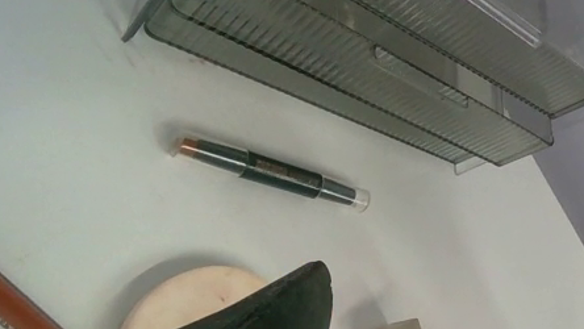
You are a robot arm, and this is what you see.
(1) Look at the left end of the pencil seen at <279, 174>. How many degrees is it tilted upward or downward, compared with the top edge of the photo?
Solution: up by 17 degrees
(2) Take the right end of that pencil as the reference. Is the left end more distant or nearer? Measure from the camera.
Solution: nearer
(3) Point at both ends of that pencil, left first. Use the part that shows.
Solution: <178, 142> and <369, 202>
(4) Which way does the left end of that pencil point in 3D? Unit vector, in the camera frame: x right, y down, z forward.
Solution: (-0.87, -0.30, -0.40)
